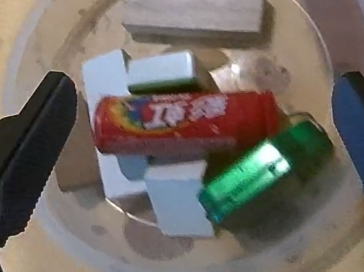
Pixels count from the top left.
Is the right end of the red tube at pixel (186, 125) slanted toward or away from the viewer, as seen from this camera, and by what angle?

6 deg toward

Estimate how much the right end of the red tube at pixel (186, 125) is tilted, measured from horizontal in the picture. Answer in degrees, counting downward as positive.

-2

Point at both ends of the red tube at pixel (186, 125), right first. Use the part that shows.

(279, 119) and (93, 125)

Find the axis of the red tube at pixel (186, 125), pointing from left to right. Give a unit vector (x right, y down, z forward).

[0.99, -0.03, -0.11]

